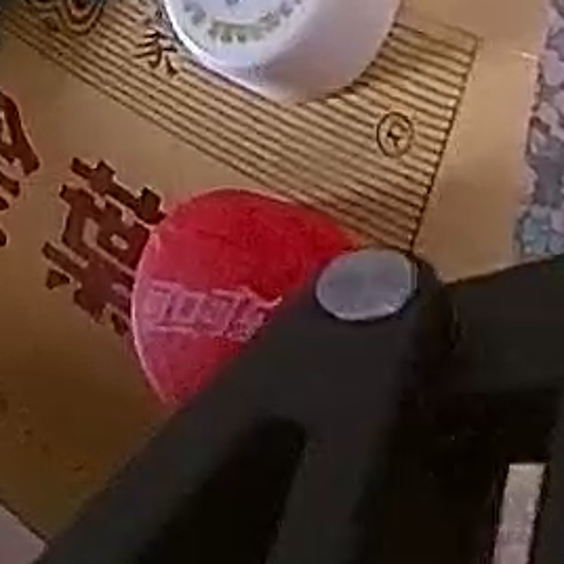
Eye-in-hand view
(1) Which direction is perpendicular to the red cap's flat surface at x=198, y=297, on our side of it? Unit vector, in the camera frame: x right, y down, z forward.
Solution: x=-0.55, y=-0.25, z=-0.79
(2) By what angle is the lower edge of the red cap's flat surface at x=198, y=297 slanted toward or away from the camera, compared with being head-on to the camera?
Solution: 18 degrees toward.
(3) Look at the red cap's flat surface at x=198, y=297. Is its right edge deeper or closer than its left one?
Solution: Closer.
